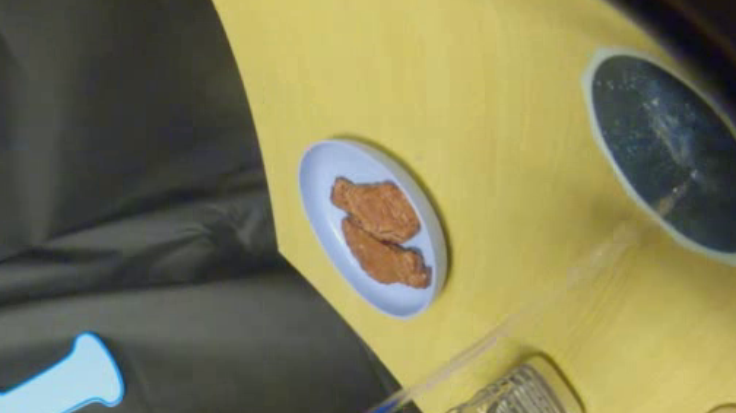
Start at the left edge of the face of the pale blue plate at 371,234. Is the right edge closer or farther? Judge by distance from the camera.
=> closer
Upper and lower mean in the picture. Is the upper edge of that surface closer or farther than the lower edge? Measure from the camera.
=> closer
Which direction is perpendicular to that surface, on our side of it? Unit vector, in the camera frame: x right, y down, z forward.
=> x=-0.82, y=0.24, z=-0.52
